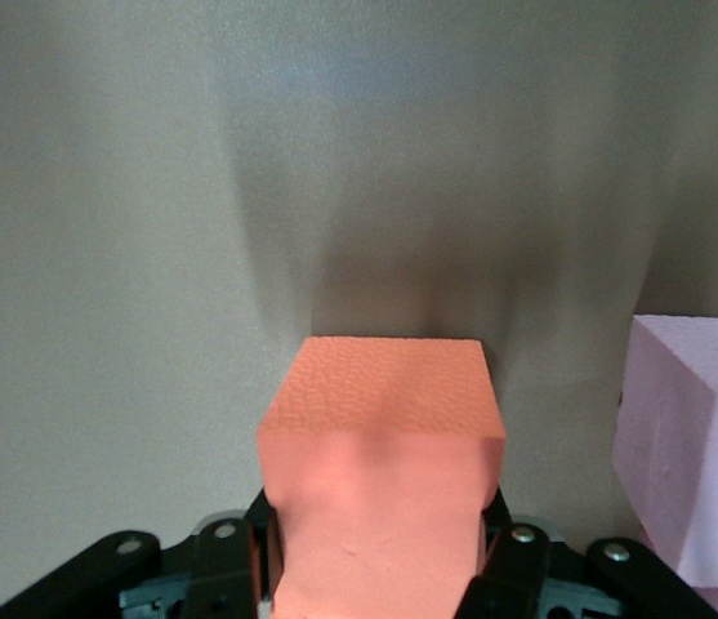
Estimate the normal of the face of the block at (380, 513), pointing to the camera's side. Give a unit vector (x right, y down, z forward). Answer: (-0.09, 0.34, -0.93)
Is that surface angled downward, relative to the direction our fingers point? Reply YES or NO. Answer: YES
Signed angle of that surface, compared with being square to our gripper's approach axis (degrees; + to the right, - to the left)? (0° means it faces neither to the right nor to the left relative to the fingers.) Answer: 1
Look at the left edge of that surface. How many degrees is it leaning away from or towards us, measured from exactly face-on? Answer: Away from us by 3 deg.
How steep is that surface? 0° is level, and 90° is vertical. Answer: 2 deg.
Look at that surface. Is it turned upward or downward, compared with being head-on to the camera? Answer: Downward.
